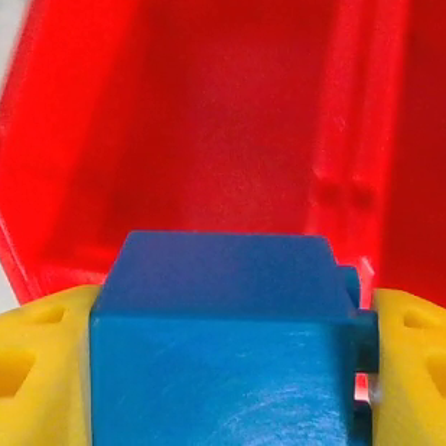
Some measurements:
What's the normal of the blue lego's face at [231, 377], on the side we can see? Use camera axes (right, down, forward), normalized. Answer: [-0.04, 0.33, -0.94]
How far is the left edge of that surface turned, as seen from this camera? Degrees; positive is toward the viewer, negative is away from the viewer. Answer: -1
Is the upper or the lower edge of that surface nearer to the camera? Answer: Upper.
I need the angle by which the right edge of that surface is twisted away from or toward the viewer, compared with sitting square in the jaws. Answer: 1 deg toward.
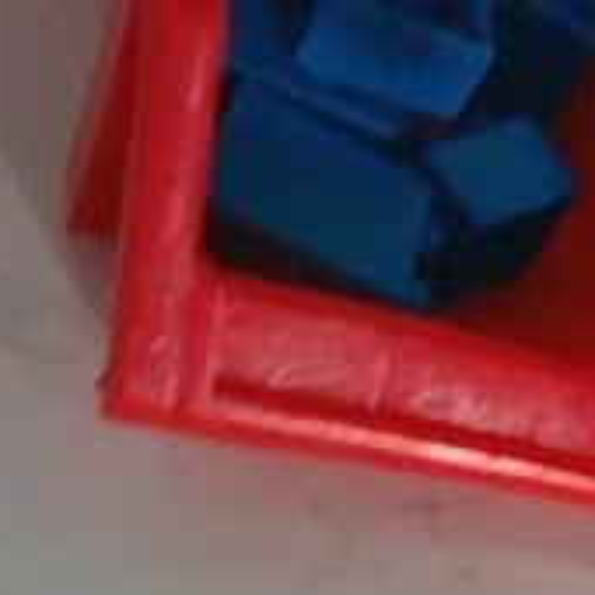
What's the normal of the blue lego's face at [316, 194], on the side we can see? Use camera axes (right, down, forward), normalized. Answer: [0.33, -0.53, -0.78]
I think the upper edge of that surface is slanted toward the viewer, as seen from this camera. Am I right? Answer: No.
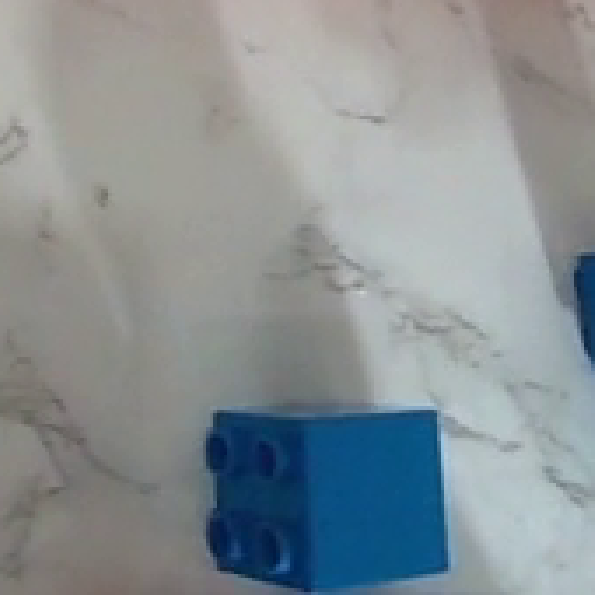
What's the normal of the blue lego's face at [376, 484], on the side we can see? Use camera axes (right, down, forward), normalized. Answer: [0.64, -0.04, -0.77]
